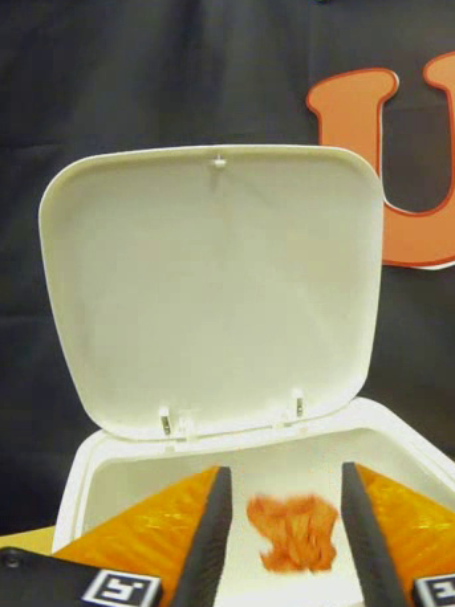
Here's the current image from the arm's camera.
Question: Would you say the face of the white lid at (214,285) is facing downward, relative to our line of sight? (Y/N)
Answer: Y

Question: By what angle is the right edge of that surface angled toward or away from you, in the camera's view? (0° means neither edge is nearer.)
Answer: 8 deg away from me

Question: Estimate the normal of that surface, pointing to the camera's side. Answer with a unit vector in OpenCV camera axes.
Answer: (0.16, 0.32, -0.93)

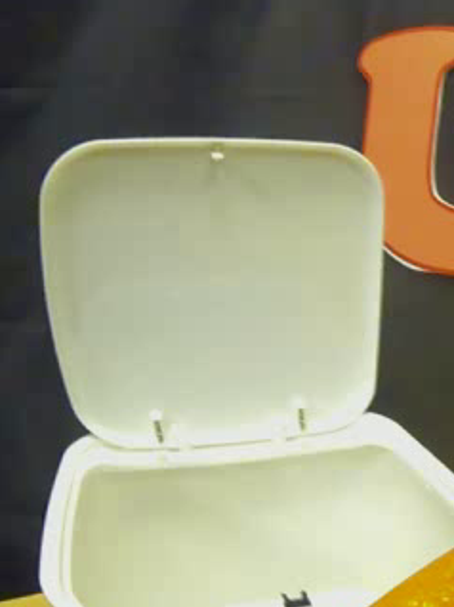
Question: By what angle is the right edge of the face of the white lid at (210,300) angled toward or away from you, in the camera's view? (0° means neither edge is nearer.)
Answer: 4 deg away from me

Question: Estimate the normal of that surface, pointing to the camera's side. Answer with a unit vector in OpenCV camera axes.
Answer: (0.10, 0.29, -0.95)

